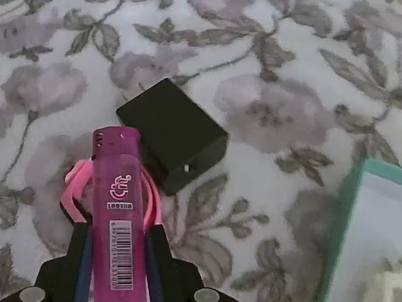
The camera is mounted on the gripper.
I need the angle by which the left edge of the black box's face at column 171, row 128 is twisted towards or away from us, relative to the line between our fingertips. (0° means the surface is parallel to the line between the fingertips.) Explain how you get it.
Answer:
Normal (right, down, forward): [0.00, -0.47, -0.88]
Line between the fingertips: [0.97, 0.00, 0.26]
Result: Away from us by 13 degrees
